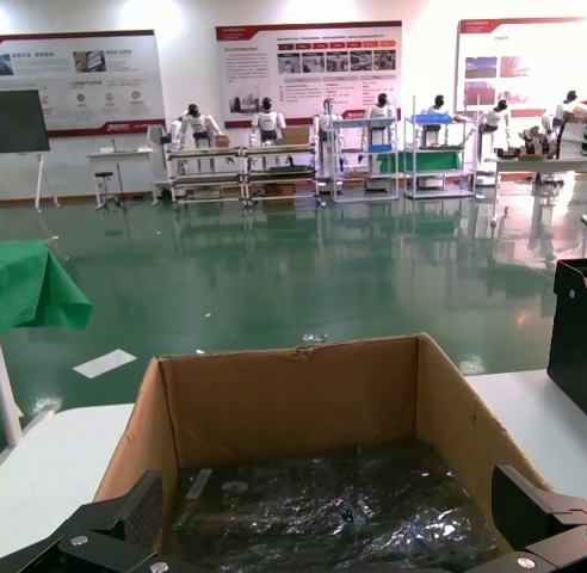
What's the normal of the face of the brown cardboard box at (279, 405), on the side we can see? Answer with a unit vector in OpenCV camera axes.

[0.05, 0.31, -0.95]

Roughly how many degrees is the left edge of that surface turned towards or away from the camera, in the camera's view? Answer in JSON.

{"direction": "towards", "degrees": 2}

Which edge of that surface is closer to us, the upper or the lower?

The upper edge.

